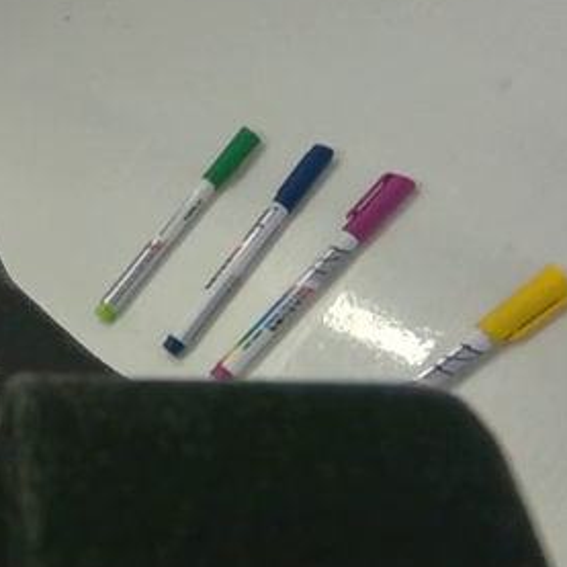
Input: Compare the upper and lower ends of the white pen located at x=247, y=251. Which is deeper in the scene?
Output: Upper.
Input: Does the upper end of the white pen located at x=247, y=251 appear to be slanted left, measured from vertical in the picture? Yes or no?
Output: No.
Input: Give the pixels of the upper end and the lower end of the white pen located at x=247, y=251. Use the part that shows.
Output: x=325, y=145 and x=172, y=355
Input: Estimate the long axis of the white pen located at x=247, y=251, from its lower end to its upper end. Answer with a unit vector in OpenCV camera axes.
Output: x=0.55, y=-0.80, z=0.25
